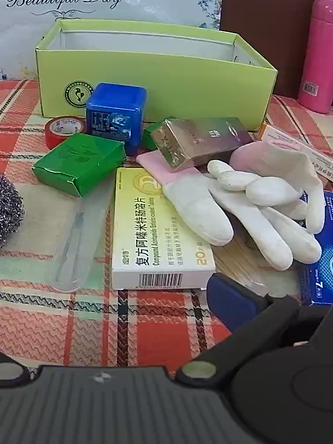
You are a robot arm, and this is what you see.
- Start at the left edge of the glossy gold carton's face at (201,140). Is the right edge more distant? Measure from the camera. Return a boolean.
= true
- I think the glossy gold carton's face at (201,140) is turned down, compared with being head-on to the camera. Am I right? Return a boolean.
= false
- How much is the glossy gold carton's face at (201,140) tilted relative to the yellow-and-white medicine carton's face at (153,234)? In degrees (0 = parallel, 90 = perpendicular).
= 40°
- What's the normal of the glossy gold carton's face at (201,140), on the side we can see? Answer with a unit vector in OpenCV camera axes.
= (0.66, -0.37, -0.65)
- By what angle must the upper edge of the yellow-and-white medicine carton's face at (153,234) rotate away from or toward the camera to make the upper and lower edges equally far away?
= turn it toward the camera by 47°
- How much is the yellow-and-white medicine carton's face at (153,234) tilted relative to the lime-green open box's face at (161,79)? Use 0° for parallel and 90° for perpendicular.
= 82°
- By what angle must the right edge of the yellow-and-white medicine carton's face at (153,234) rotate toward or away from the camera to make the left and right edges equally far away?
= turn it toward the camera by 5°
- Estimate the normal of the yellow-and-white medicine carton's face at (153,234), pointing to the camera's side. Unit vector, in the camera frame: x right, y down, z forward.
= (0.08, -0.75, -0.65)
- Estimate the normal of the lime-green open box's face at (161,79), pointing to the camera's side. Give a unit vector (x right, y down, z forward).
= (0.08, 0.75, -0.65)
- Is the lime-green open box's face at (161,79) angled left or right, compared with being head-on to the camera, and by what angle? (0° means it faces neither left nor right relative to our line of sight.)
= right by 6°
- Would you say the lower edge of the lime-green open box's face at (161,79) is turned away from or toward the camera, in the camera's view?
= away from the camera
